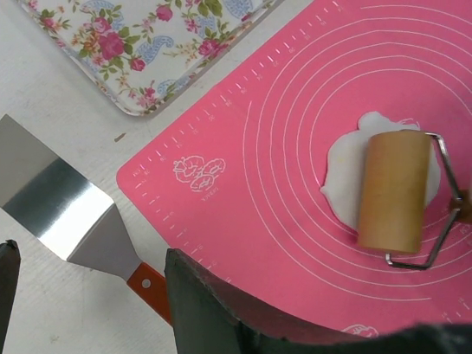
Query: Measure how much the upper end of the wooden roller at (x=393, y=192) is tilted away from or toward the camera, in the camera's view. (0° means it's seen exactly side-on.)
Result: 0 degrees
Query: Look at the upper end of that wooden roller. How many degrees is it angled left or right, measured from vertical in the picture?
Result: 5 degrees right
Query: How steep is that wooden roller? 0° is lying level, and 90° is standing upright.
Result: 6 degrees
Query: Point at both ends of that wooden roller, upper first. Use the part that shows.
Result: (x=398, y=131) and (x=388, y=252)
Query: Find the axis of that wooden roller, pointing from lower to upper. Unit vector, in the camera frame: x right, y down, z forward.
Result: [0.04, -1.00, 0.03]
